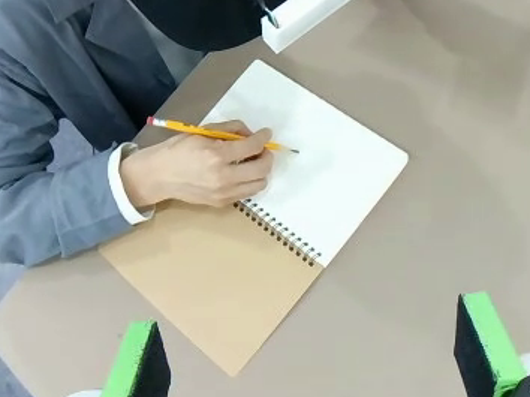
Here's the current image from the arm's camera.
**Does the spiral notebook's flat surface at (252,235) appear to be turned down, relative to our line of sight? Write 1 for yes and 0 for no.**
0

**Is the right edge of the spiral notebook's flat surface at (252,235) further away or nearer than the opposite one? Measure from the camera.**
Nearer

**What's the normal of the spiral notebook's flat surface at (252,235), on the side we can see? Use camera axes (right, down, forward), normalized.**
(-0.21, -0.27, -0.94)

